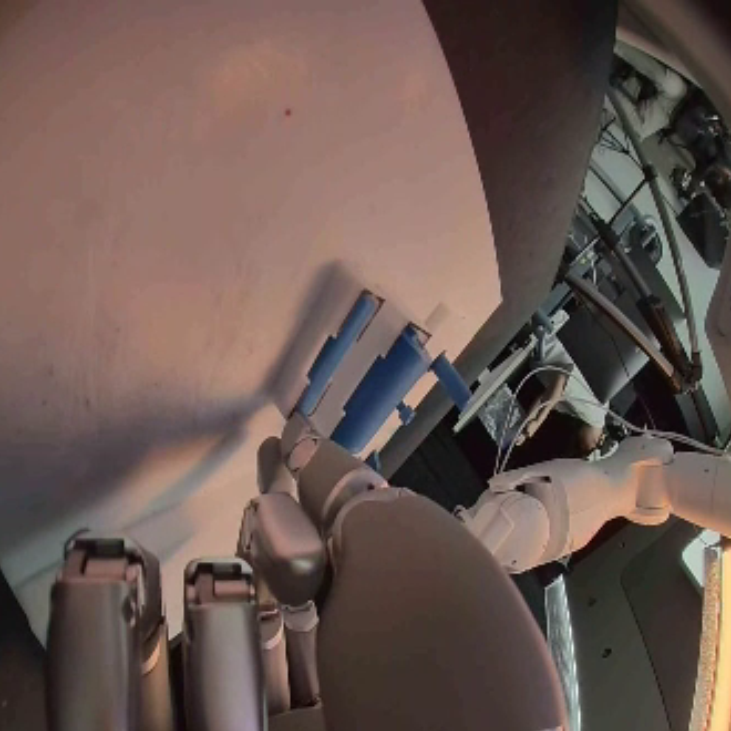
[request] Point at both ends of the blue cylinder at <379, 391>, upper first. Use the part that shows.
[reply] <422, 338> and <337, 444>
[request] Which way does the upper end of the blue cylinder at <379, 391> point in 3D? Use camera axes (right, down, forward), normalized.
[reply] x=0.65, y=-0.70, z=-0.28
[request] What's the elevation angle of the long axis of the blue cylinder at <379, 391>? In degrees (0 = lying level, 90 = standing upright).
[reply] 3 degrees
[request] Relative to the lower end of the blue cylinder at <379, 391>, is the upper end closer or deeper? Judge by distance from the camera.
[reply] Closer
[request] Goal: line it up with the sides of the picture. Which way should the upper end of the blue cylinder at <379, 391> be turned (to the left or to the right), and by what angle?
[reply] Turn it to the left by 39 degrees
